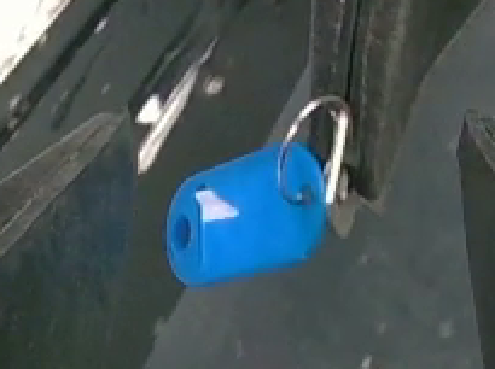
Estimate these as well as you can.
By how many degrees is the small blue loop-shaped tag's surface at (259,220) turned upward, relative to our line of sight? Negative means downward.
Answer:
-12
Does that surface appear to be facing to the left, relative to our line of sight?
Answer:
yes
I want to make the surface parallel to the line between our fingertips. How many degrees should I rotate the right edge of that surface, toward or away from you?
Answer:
turn it 28 deg away from me
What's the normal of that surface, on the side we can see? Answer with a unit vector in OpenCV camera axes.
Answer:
x=-0.55, y=0.14, z=-0.83
